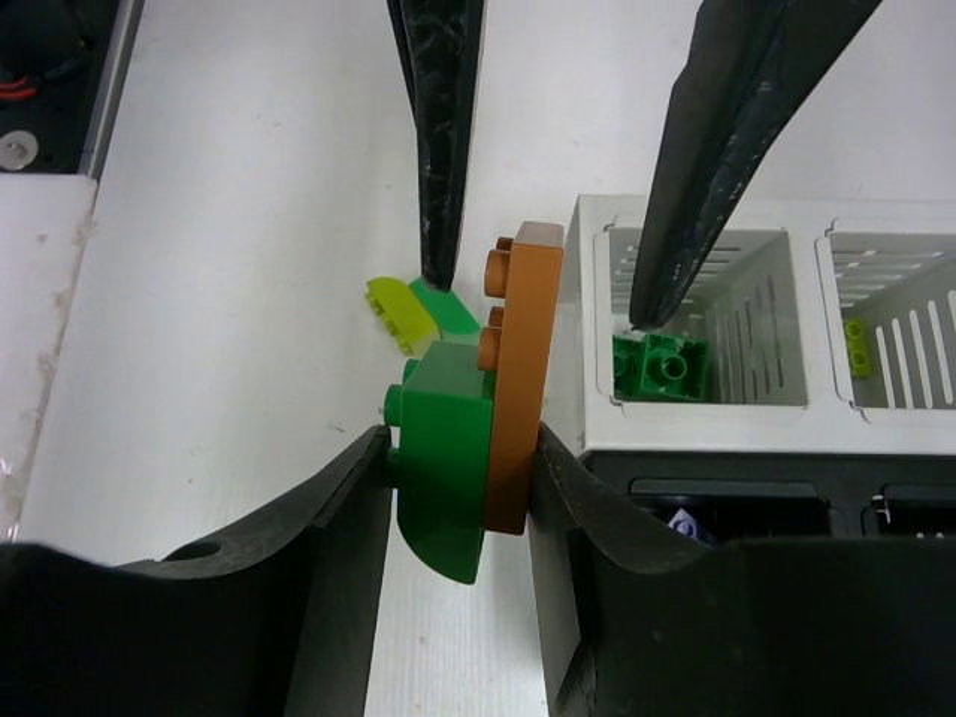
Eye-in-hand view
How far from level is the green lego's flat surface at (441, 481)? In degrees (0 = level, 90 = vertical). 37 degrees
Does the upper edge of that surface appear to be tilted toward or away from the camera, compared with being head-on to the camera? toward
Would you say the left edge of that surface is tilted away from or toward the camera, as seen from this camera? away
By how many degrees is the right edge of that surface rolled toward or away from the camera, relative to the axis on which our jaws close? toward by 7 degrees
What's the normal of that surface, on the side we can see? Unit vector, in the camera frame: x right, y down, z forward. [-0.13, 0.35, -0.93]
